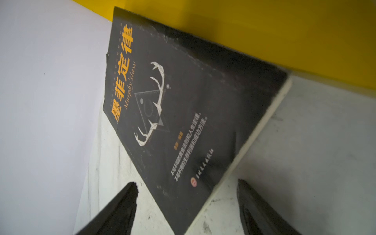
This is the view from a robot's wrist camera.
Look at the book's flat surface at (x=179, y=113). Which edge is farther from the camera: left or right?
left
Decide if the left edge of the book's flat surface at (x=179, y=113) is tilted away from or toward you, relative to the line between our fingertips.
away
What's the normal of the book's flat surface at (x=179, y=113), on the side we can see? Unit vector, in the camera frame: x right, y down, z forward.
(-0.64, 0.09, -0.76)
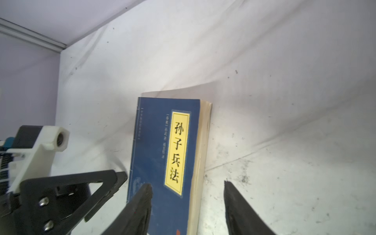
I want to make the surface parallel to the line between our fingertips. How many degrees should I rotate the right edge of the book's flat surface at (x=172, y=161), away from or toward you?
turn it away from me by 39°
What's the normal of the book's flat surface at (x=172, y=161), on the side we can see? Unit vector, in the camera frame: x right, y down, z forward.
(-0.61, -0.06, -0.79)
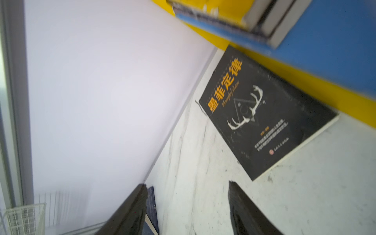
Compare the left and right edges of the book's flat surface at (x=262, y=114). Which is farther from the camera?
left
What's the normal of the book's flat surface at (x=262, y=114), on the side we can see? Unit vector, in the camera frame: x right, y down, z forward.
(-0.82, -0.02, -0.57)
